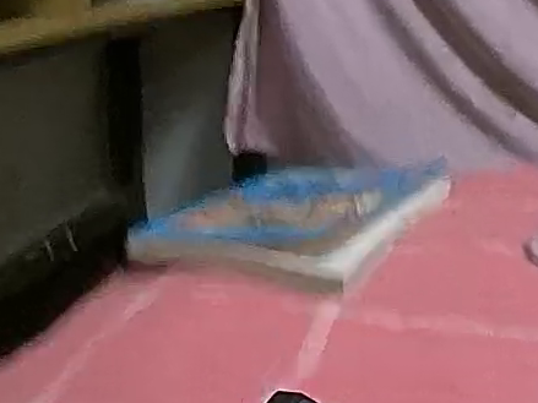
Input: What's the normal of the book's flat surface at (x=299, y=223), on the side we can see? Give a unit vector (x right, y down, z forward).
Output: x=-0.05, y=-0.96, z=-0.29
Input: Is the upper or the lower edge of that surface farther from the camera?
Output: Upper.
